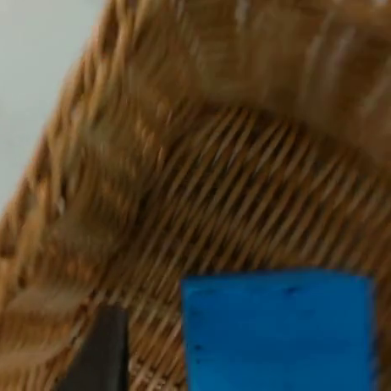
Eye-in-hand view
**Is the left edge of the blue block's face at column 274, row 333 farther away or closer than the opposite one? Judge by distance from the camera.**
closer

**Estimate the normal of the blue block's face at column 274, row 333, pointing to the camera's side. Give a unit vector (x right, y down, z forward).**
(0.11, -0.04, -0.99)

